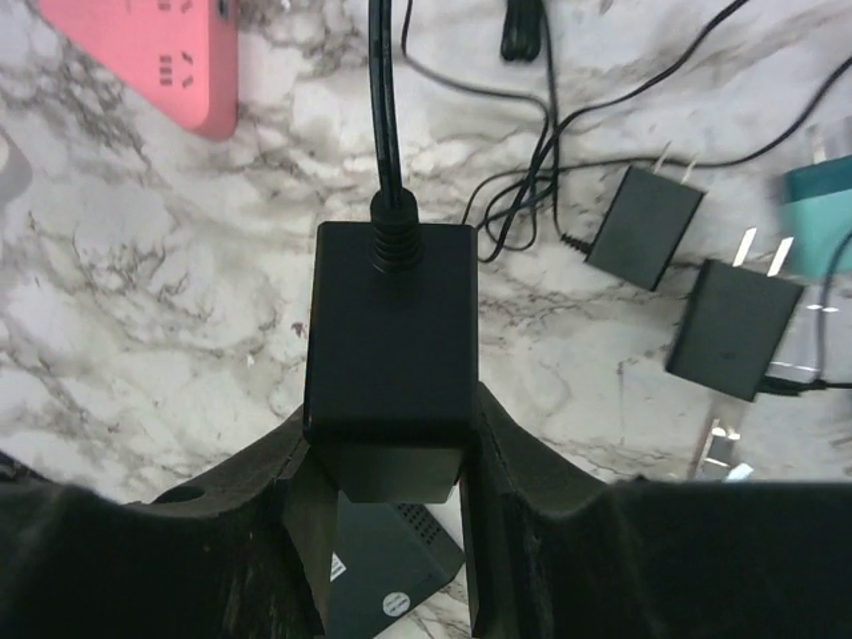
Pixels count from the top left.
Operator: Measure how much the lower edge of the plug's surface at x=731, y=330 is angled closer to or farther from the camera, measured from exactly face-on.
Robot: Farther by 8°.
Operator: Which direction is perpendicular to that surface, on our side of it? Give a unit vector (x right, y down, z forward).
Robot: [-0.34, 0.11, -0.94]
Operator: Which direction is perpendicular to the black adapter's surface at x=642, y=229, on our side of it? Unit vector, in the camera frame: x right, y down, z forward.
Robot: [-0.39, 0.11, -0.92]
